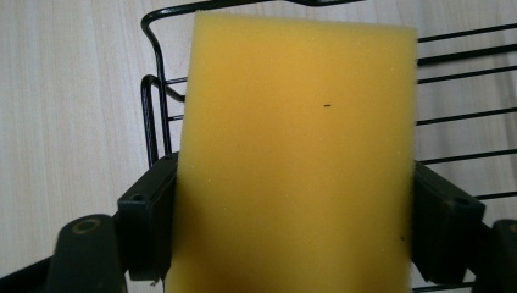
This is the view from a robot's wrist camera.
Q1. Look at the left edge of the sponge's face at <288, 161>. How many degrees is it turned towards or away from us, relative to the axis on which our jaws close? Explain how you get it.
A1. Normal (right, down, forward): [0.00, -0.01, -1.00]
Line between the fingertips: [1.00, 0.01, 0.01]
Result: 0°

